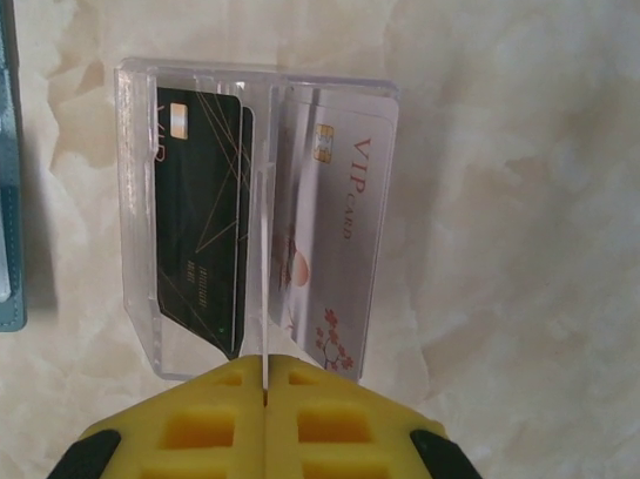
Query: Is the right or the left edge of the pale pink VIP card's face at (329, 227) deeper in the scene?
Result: left
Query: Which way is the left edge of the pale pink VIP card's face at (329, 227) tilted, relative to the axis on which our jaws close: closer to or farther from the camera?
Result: farther
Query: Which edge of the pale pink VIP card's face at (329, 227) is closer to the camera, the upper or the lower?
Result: upper
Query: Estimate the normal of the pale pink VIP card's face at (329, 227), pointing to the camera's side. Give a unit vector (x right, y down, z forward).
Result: x=-0.79, y=0.15, z=-0.59
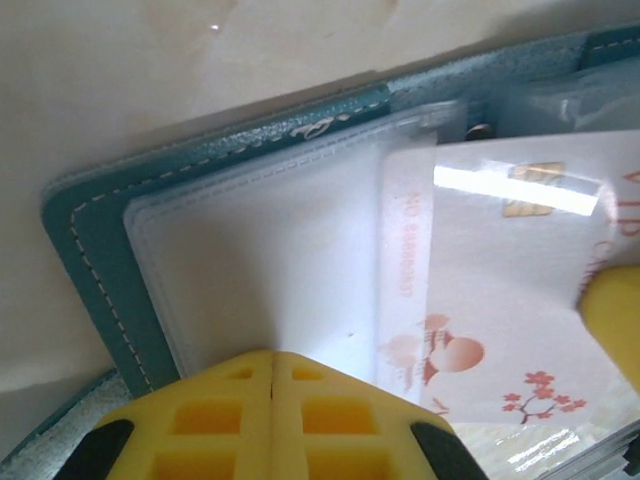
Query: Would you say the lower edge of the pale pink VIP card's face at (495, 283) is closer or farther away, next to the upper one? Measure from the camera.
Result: farther away
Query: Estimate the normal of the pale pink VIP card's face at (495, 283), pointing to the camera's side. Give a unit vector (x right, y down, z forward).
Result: x=0.05, y=0.61, z=-0.79
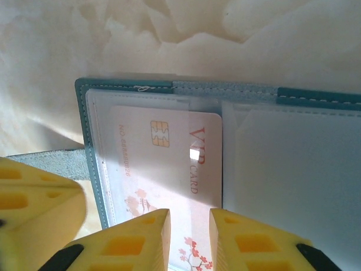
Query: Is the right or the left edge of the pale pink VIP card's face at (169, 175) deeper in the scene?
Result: left
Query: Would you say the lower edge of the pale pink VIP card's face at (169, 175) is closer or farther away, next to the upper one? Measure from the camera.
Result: farther away
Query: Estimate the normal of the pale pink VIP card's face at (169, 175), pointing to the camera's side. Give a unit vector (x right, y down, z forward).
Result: x=-0.47, y=0.29, z=-0.83
